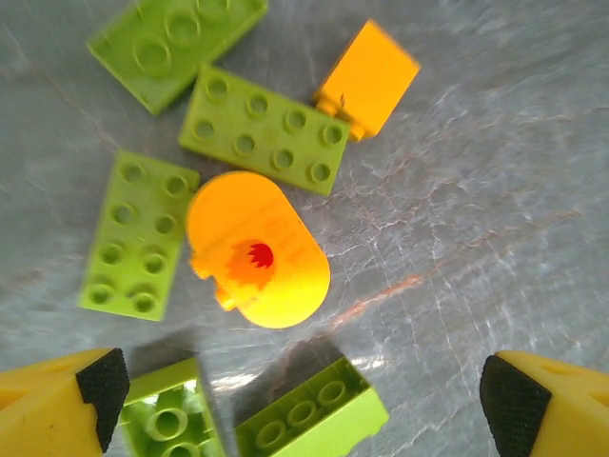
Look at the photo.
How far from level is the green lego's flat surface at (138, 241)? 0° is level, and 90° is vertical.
0°
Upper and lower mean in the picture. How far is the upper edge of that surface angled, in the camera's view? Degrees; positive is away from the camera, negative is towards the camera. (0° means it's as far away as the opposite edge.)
-7
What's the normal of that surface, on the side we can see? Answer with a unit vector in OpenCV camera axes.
x=0.28, y=0.09, z=-0.96
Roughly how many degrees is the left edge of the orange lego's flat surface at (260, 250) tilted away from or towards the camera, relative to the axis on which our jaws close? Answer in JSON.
{"direction": "towards", "degrees": 14}
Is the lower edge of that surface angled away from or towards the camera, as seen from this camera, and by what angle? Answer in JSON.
{"direction": "away", "degrees": 10}
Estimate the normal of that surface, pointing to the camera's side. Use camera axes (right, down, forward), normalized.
x=0.23, y=0.12, z=-0.97
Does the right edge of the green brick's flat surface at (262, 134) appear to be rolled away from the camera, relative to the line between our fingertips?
yes
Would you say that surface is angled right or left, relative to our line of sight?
right
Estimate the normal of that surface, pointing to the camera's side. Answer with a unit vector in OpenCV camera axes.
x=0.27, y=0.11, z=-0.96
